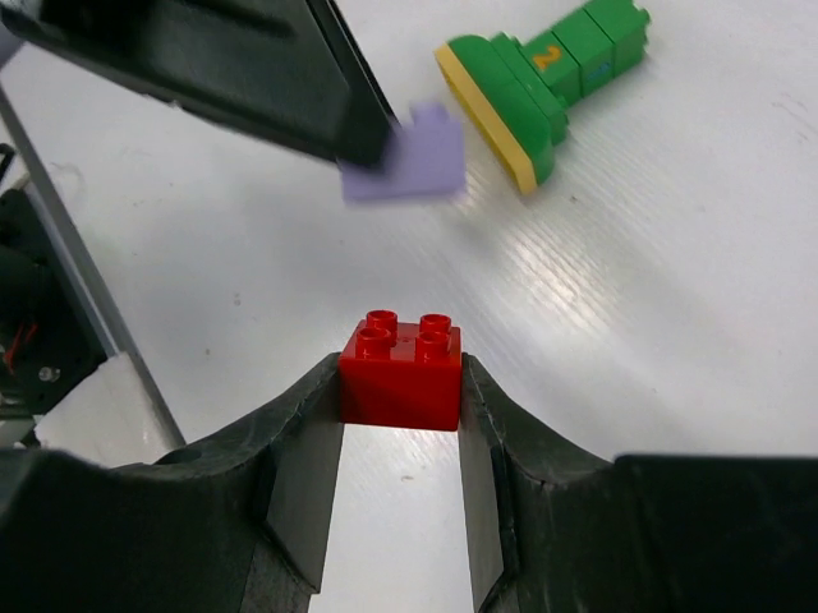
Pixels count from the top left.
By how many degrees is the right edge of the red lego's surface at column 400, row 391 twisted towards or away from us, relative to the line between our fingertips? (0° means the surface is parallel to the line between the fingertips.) 5° towards us
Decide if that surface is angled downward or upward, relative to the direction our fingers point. upward
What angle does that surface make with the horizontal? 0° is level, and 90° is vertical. 31°
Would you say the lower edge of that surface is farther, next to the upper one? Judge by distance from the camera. yes
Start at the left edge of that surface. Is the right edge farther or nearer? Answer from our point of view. nearer
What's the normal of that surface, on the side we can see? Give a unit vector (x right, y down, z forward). x=-0.12, y=0.28, z=-0.95
